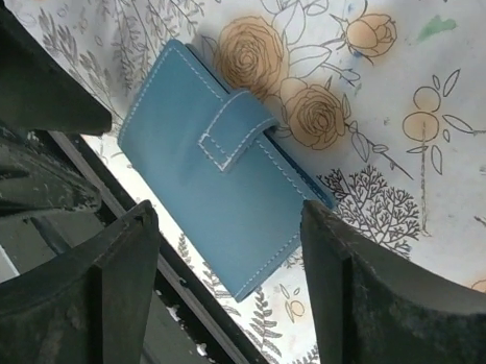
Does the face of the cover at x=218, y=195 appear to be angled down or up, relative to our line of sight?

Down.

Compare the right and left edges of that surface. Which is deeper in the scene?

The left edge.

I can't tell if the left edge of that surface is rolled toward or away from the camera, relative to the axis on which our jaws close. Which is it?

Away from the camera.

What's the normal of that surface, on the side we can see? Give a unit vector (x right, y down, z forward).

[-0.57, 0.21, -0.79]

